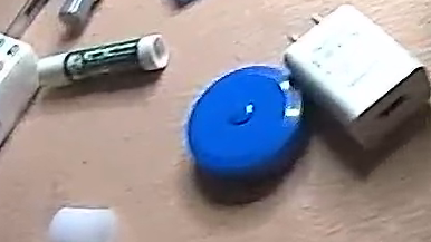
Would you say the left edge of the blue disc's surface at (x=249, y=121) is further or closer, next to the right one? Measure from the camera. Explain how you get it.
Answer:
Normal (right, down, forward): (-0.44, -0.51, -0.74)
Result: Further.
